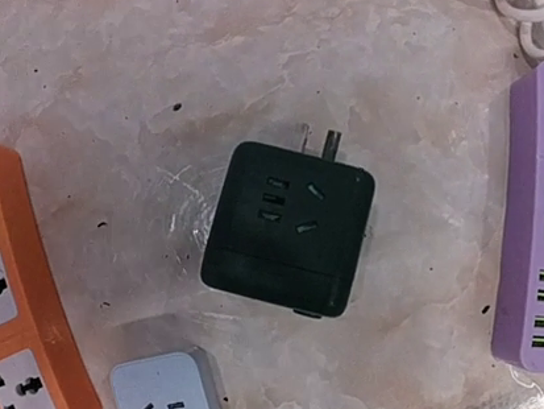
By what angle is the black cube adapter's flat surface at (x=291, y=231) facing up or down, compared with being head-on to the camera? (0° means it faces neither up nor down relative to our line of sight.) up by 7 deg
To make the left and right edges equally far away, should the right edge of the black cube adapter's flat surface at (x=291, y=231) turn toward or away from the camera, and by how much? turn it away from the camera by 1 deg
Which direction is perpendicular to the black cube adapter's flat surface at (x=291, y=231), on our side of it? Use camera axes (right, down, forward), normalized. x=-0.06, y=-0.17, z=-0.98
